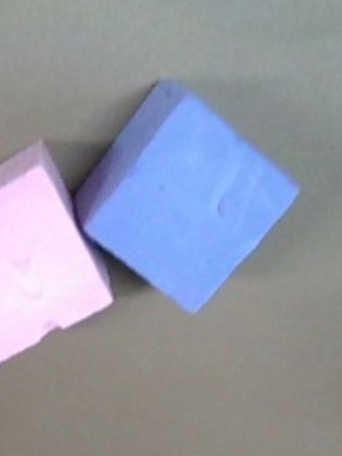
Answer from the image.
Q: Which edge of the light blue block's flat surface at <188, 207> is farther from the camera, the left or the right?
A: Right
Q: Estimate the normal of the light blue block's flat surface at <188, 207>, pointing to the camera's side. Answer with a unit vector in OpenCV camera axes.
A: x=0.18, y=0.23, z=-0.95
